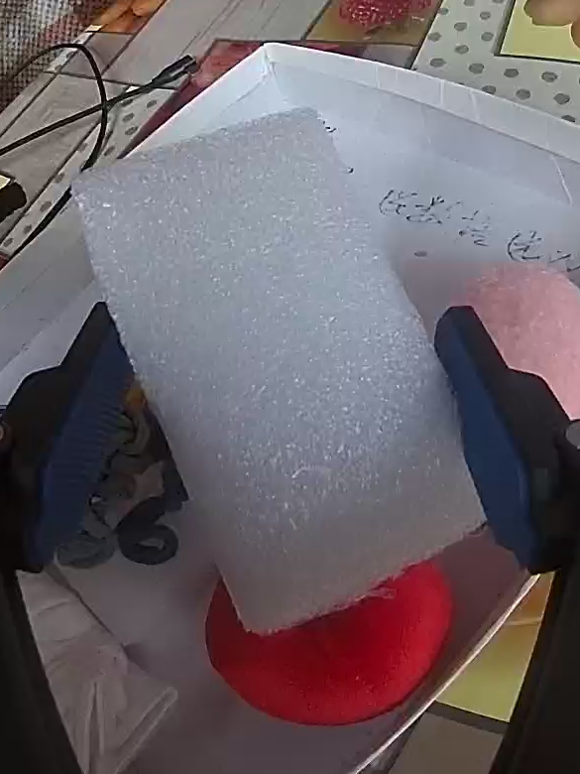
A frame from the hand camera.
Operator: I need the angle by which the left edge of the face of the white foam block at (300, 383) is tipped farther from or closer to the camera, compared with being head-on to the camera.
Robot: 2 degrees closer to the camera
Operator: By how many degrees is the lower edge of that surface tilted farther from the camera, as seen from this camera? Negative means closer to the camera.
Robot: -5
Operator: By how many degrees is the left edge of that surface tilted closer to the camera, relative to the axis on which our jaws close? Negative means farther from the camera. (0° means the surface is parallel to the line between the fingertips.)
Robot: 1
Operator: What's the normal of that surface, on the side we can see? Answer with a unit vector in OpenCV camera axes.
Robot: (0.02, -0.08, -1.00)
